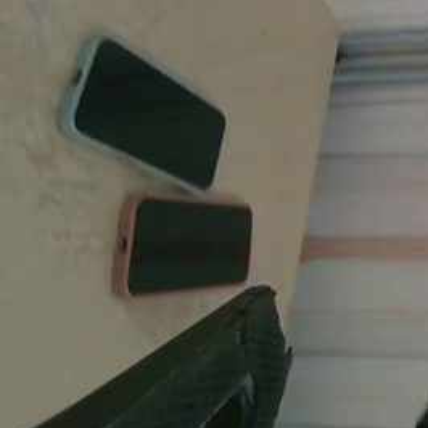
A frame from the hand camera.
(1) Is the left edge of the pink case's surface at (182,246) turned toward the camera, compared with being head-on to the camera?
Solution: yes
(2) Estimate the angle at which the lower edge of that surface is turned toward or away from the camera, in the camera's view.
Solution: away from the camera by 4°
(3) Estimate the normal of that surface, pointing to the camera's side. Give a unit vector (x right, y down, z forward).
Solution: x=0.82, y=0.02, z=-0.58
